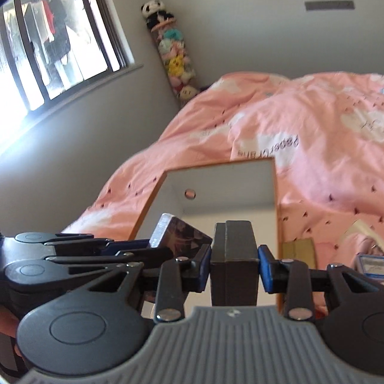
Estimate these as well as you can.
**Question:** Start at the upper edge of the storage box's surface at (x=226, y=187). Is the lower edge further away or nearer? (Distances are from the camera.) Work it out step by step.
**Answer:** Normal (right, down, forward): x=-0.26, y=0.66, z=-0.71
Result: further away

